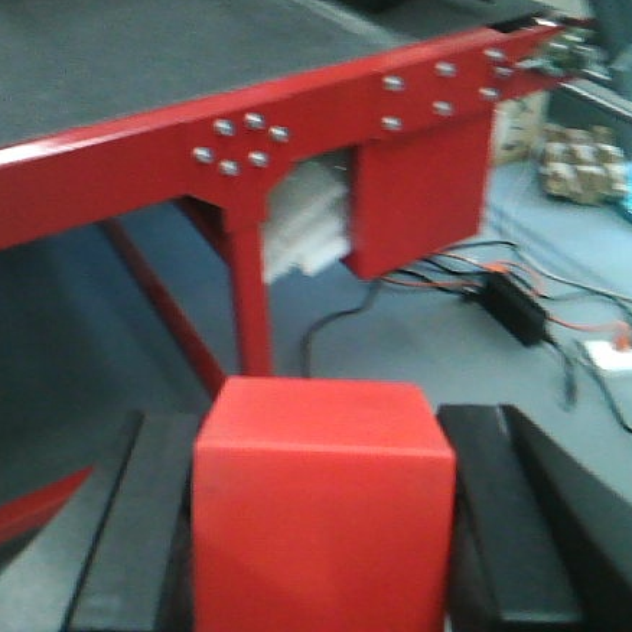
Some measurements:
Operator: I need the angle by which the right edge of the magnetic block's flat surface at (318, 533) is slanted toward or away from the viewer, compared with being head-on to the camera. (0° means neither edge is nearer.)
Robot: 3 deg away.
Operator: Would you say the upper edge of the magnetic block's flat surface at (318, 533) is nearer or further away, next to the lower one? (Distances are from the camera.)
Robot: Nearer.
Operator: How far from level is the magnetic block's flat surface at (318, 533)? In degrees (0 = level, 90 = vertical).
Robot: 61 deg.
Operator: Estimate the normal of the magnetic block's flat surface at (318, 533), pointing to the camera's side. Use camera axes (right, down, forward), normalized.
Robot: [0.05, 0.22, -0.97]
